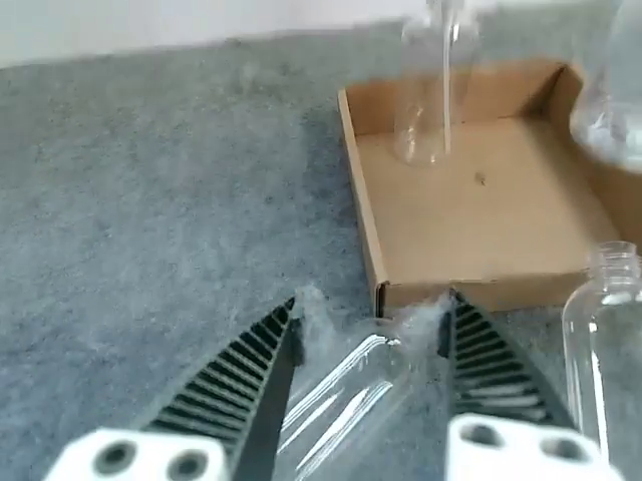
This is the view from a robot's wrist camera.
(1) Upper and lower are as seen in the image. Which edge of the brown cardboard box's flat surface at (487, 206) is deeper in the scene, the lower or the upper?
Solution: Upper.
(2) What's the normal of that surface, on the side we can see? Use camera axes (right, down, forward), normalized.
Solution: (-0.07, -0.60, -0.80)
